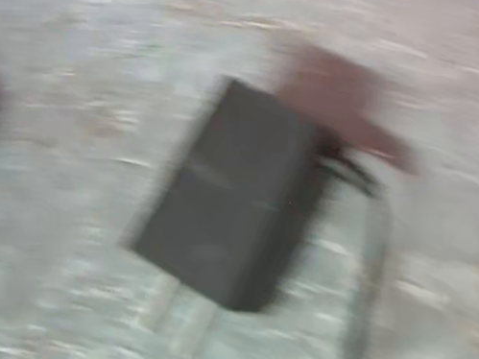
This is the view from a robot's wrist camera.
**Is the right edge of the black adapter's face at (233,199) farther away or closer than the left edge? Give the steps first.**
Normal (right, down, forward): [-0.43, -0.23, -0.87]
Result: closer

